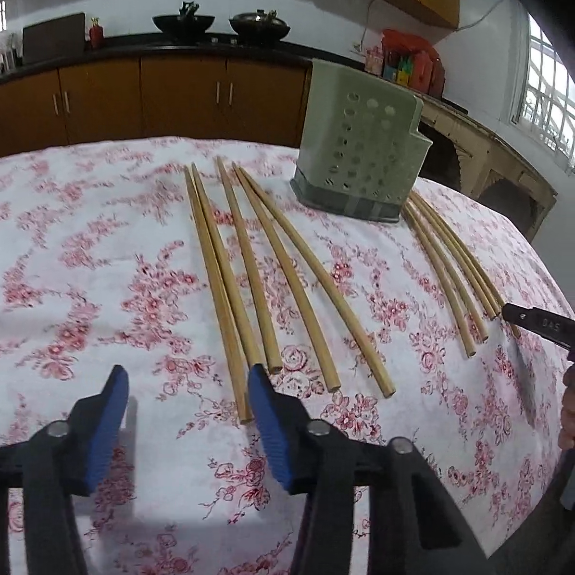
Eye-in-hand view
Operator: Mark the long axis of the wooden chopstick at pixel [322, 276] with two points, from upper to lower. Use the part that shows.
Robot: [238, 167] and [391, 395]
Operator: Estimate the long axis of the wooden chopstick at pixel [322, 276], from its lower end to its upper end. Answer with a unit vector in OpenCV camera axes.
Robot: x=-0.42, y=-0.72, z=0.55
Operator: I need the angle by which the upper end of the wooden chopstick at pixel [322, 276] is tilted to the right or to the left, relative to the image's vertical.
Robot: to the left by 34°
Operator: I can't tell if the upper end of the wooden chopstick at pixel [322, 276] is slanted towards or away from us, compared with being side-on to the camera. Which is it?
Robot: away from us
